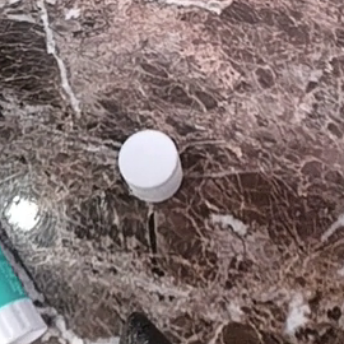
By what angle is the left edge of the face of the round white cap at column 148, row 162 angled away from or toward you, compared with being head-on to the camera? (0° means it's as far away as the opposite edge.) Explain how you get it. Normal (right, down, forward): x=-0.12, y=-0.28, z=-0.95
Result: 10 degrees away
